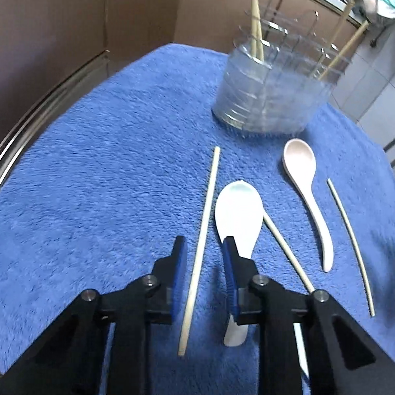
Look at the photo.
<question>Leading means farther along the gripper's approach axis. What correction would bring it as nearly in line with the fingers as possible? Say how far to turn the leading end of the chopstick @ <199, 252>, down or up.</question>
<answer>turn it down by 43 degrees</answer>
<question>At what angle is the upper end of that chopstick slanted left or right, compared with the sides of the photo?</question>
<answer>right by 10 degrees</answer>
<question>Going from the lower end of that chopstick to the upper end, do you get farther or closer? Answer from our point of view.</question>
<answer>farther</answer>
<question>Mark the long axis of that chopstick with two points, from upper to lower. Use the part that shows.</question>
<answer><218, 146> and <180, 356></answer>
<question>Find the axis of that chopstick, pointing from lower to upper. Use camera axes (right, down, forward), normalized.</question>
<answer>x=0.18, y=-0.86, z=0.47</answer>
